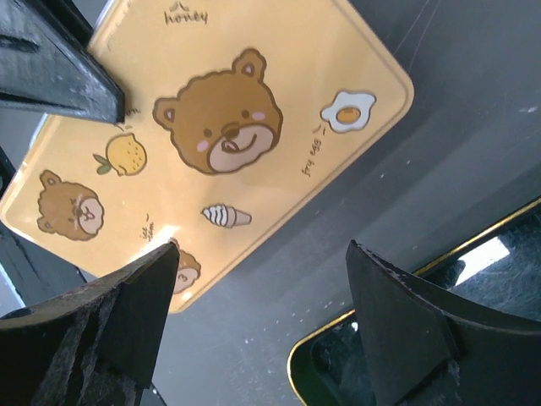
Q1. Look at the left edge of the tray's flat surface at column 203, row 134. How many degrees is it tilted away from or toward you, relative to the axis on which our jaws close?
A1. away by 2 degrees

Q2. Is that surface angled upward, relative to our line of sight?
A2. no

